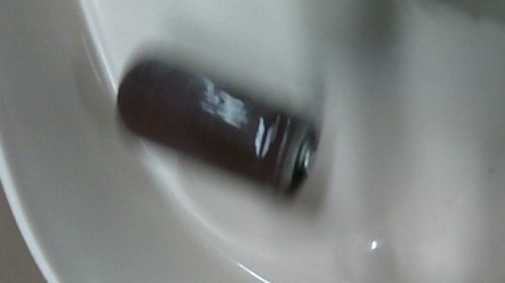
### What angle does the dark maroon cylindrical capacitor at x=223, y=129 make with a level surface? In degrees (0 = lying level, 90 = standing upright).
4°

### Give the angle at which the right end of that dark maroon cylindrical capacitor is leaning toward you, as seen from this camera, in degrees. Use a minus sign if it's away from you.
19

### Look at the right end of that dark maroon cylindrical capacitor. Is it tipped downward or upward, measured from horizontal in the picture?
Downward

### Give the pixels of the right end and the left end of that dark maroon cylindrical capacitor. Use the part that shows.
x=310, y=166 and x=120, y=85

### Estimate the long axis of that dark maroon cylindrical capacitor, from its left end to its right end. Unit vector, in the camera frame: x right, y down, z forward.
x=0.90, y=0.35, z=-0.27

